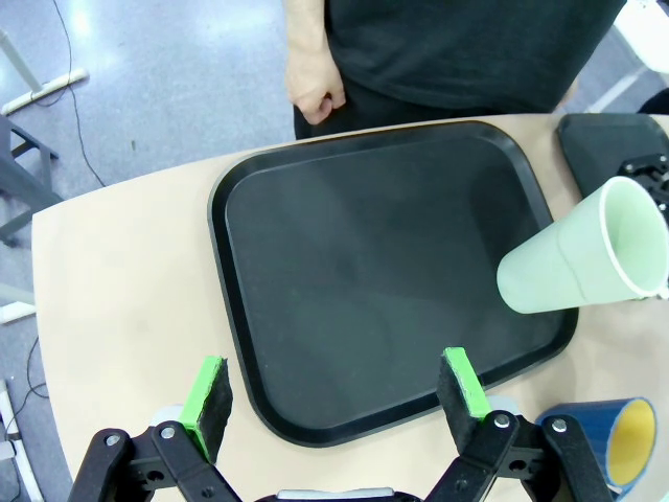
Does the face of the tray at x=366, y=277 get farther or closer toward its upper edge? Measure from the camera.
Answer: farther
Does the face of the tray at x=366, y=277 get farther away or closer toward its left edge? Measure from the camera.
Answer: closer
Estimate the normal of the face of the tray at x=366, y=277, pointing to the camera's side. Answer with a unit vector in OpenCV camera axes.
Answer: (0.14, -0.27, -0.95)
